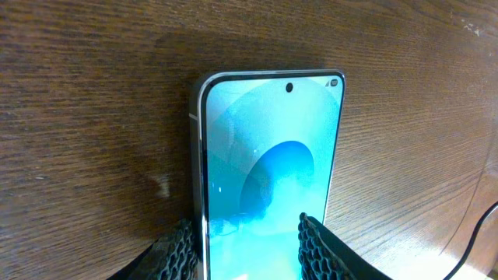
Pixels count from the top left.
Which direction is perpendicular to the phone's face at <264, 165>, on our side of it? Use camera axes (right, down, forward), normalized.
x=0.53, y=0.25, z=-0.81
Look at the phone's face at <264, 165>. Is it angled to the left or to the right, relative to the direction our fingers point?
right
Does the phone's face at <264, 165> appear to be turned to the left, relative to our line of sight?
no
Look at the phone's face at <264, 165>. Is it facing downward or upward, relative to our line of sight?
down
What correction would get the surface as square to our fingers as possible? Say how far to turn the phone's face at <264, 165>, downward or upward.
turn it down by 9 deg
